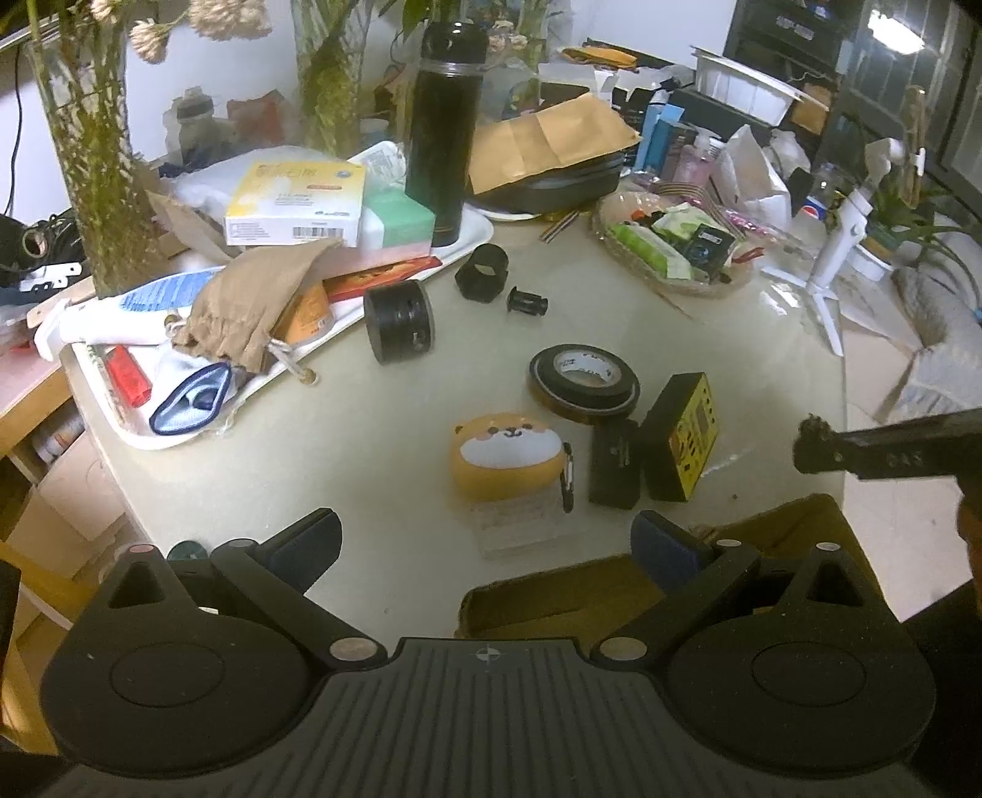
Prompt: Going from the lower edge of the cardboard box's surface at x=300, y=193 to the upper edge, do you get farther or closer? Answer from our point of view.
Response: farther

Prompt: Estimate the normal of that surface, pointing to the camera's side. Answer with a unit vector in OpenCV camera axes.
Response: [0.27, -0.56, -0.78]

